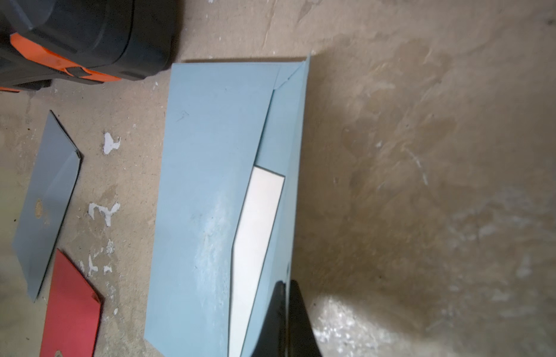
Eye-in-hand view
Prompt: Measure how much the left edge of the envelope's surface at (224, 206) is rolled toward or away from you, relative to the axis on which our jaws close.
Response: 24° away from me.

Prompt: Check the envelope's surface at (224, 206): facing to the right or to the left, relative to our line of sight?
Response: To the left.

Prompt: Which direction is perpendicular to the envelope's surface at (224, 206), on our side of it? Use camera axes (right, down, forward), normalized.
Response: x=-0.45, y=-0.01, z=-0.89

